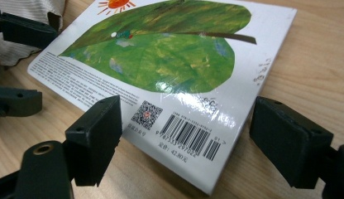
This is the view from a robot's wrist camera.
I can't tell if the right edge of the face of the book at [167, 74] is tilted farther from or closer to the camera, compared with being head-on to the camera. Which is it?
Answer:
Closer to the camera.
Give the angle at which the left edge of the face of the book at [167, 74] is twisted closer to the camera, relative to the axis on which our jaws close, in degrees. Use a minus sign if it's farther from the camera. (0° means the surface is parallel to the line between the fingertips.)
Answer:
-14
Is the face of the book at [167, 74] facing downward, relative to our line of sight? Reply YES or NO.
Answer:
NO
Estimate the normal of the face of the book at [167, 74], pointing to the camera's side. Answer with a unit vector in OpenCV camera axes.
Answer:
(-0.22, -0.46, -0.86)
